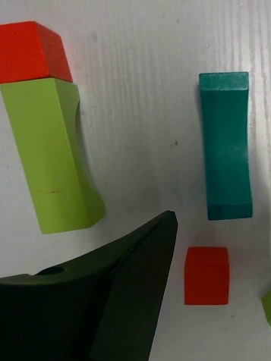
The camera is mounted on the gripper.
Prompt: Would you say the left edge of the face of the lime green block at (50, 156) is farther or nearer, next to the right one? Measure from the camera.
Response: Farther.

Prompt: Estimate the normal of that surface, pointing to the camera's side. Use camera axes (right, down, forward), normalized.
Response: (-0.21, 0.17, -0.96)

